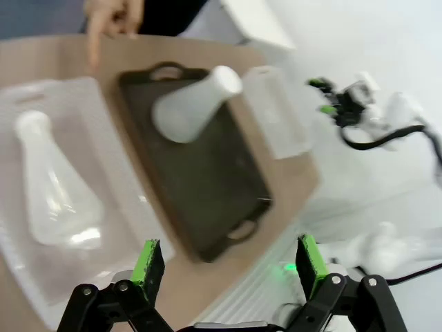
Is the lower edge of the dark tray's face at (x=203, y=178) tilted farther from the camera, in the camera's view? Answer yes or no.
No.
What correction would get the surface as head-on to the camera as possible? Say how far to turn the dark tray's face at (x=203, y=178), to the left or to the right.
Turn it left by 41 deg.
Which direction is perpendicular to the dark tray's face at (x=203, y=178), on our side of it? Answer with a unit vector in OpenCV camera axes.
x=0.68, y=-0.31, z=-0.67
